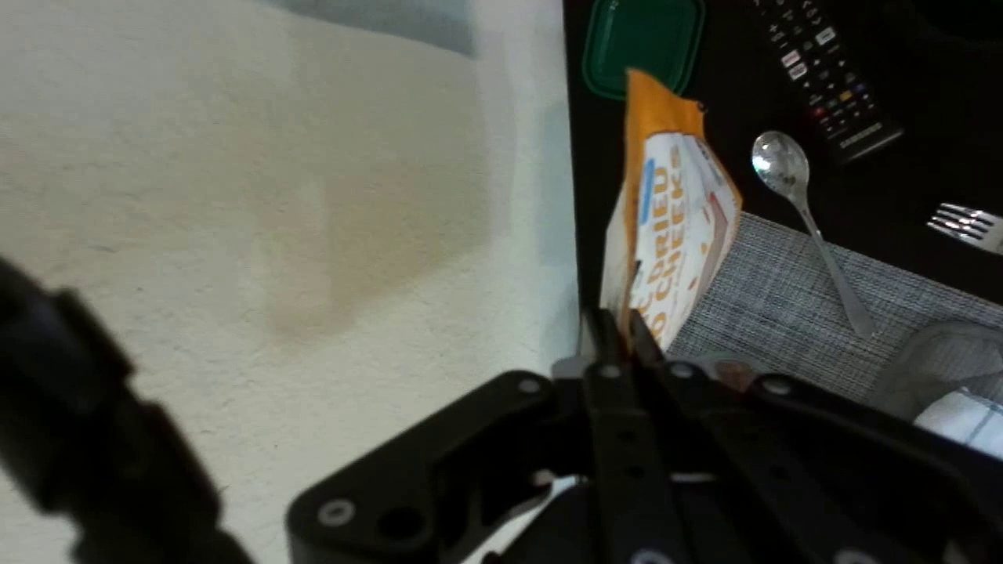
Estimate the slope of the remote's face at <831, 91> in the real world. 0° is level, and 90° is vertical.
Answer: 1 degree
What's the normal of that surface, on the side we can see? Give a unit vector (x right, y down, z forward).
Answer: (-0.50, 0.24, -0.84)
